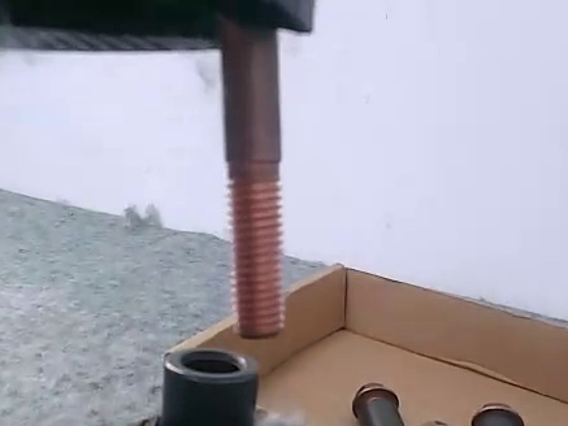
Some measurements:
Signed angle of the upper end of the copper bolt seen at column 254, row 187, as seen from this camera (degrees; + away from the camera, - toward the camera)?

-4

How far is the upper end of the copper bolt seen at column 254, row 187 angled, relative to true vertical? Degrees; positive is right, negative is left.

-6

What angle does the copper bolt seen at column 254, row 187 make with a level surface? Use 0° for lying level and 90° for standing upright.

79 degrees.

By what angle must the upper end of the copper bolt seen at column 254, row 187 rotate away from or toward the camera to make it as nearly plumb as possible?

Turn it toward the camera by 9 degrees.

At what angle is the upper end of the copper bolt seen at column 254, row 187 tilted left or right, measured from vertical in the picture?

Left by 2 degrees.

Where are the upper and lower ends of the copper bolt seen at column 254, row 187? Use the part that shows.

column 248, row 17 and column 260, row 338

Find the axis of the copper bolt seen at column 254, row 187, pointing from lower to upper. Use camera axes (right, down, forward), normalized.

(-0.03, -0.99, -0.11)

